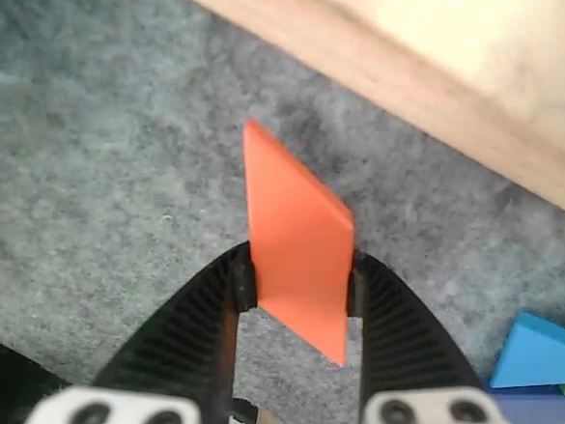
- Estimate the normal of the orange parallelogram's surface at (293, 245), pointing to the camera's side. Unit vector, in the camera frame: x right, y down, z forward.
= x=-0.24, y=0.59, z=-0.77
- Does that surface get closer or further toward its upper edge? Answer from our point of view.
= Closer.
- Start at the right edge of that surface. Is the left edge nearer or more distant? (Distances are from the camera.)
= More distant.
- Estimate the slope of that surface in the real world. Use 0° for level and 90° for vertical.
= 8°.
